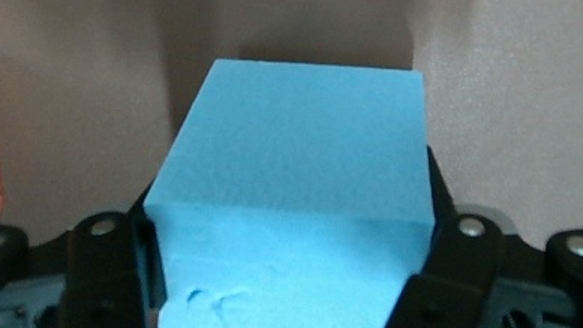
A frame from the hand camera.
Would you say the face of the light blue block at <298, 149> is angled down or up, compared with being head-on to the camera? up
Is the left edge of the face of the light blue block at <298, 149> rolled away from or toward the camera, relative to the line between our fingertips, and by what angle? 3 degrees toward
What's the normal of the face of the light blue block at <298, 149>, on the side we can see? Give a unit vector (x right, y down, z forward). x=-0.01, y=-0.77, z=-0.63
